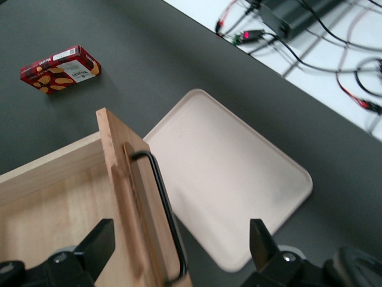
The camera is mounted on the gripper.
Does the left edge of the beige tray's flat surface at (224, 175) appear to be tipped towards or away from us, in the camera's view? Away
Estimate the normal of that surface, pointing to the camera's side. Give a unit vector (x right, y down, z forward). (-0.28, -0.28, -0.92)
